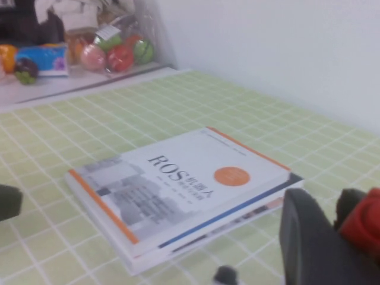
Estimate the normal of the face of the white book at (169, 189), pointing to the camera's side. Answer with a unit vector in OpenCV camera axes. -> (0.03, -0.89, -0.46)
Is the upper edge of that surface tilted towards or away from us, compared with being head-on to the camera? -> away
